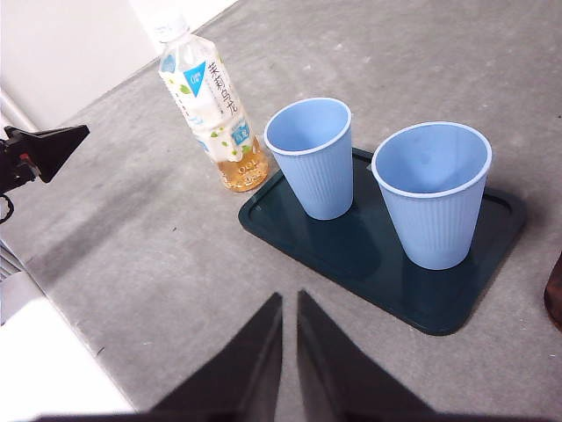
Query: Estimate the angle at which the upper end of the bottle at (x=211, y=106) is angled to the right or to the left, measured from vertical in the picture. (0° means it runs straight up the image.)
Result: left by 25 degrees
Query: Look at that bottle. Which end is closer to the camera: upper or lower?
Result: upper
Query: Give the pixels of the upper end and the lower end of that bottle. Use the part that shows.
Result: (x=166, y=11) and (x=251, y=189)
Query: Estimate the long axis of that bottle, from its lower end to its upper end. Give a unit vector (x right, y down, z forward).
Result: x=-0.26, y=-0.63, z=-0.74
